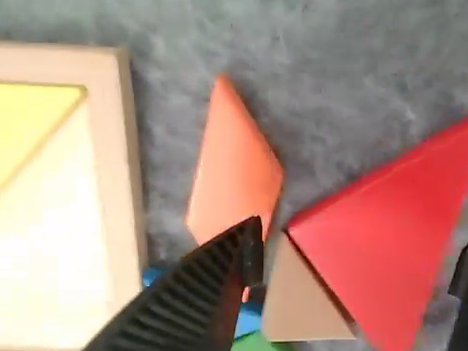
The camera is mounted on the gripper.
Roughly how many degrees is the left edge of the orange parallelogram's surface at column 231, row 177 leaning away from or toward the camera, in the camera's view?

Away from the camera by 12 degrees

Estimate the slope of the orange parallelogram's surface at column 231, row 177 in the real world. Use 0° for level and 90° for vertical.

4 degrees

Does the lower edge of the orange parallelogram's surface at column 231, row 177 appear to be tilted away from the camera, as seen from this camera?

Yes

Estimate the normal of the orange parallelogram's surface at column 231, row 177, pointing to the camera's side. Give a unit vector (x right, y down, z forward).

(-0.19, 0.38, -0.91)

